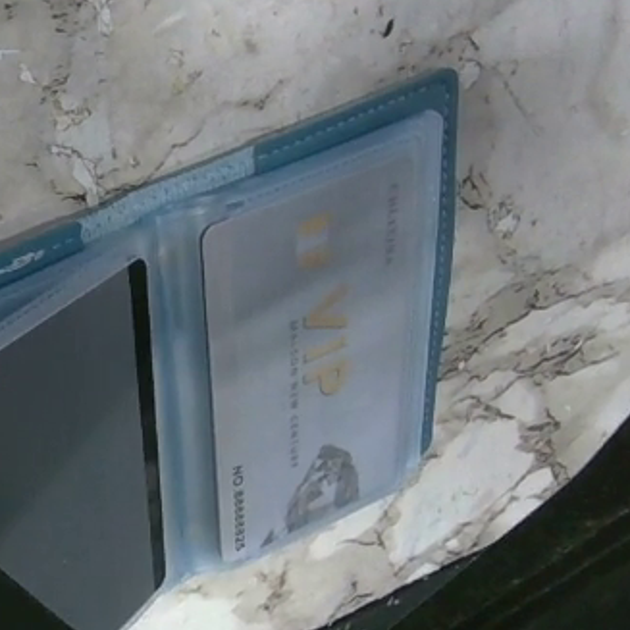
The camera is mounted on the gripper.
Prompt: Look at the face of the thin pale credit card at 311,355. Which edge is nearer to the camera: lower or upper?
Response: The upper edge.

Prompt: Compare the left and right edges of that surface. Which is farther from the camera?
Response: The right edge.

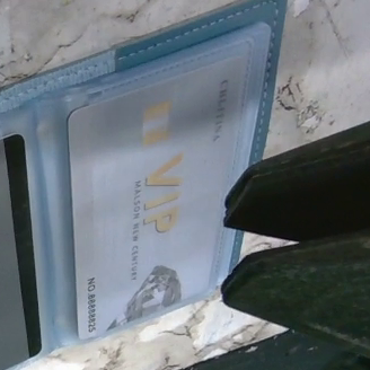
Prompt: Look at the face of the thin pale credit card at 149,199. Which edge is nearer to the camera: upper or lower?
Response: The upper edge.

